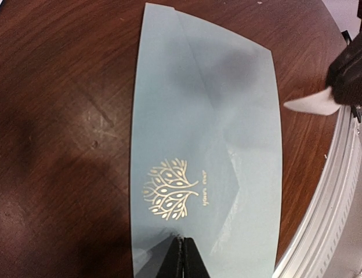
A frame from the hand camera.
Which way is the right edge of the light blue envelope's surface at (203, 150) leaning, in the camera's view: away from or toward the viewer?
Away

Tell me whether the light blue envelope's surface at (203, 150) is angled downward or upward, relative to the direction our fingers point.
Up

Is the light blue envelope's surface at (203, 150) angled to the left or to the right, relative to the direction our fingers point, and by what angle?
29 deg right

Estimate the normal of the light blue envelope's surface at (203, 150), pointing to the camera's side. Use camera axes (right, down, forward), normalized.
(0.43, -0.12, -0.90)

